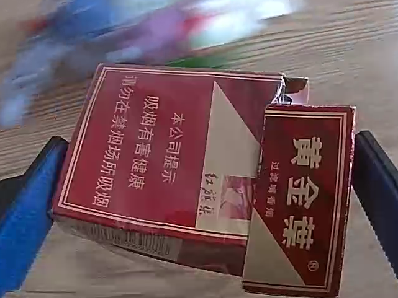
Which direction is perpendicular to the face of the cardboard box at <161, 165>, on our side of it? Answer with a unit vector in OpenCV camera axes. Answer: (-0.03, -0.39, -0.92)
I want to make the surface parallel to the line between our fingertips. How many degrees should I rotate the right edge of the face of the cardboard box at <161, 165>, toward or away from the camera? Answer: Turn it away from the camera by 2 degrees
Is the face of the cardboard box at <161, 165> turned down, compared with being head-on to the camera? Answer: Nope
